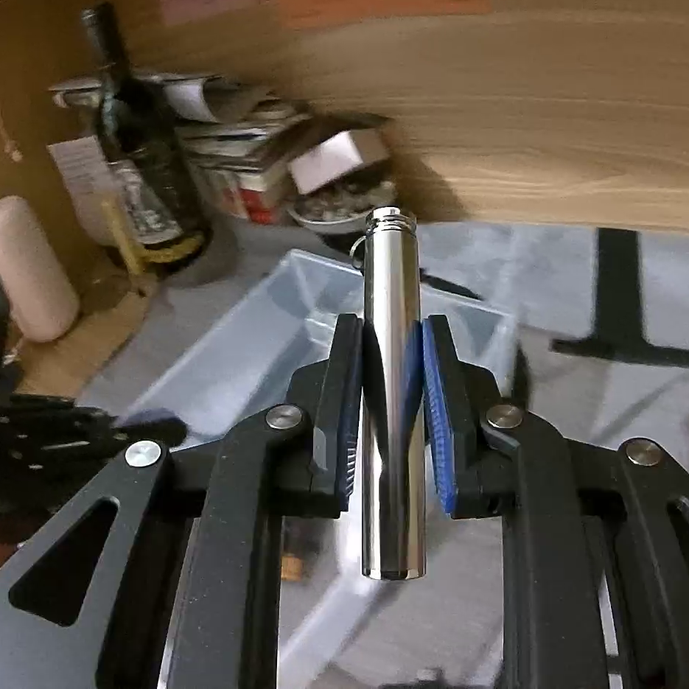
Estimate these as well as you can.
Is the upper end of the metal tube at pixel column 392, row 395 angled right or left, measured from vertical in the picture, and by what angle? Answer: left by 1 degree
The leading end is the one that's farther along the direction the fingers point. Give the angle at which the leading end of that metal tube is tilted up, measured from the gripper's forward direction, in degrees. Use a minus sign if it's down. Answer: 43
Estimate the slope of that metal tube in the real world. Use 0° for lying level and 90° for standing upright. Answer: 23 degrees
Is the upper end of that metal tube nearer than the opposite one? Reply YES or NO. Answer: NO
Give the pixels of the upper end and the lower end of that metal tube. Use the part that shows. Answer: column 390, row 207 and column 394, row 579
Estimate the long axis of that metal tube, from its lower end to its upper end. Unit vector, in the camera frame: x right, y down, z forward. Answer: x=0.03, y=-0.96, z=0.29
